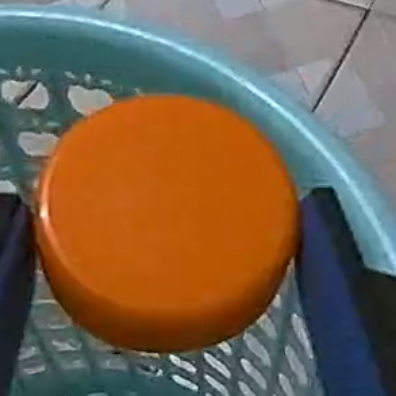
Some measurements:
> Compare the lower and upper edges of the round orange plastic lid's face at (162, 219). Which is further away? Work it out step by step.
Normal (right, down, forward): (0.07, -0.49, -0.87)
Result: upper
